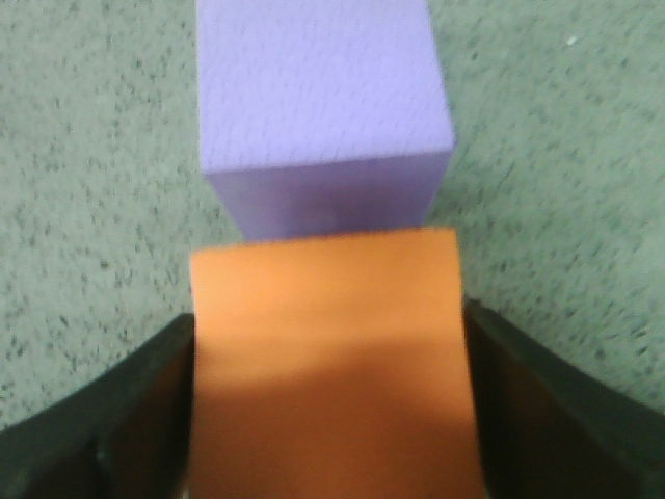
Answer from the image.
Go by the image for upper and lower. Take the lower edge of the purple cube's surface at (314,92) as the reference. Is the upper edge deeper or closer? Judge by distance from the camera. deeper
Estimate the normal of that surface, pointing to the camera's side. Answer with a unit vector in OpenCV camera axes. [-0.05, -0.29, -0.96]
